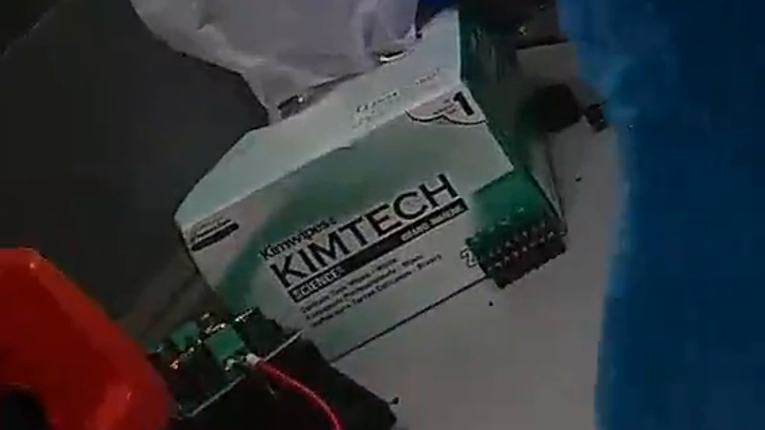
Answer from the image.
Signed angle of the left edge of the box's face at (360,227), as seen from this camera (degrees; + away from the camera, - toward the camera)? 1
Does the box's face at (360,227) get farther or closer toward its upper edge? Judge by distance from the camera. closer
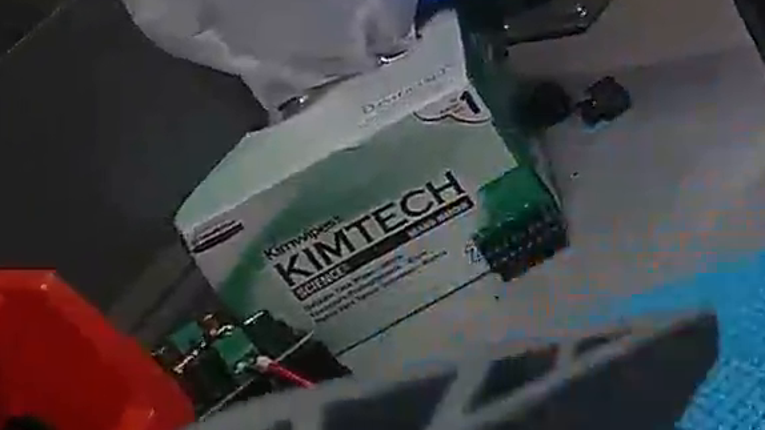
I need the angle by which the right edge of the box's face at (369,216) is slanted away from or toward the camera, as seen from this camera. 2° away from the camera
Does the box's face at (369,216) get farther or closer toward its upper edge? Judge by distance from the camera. closer
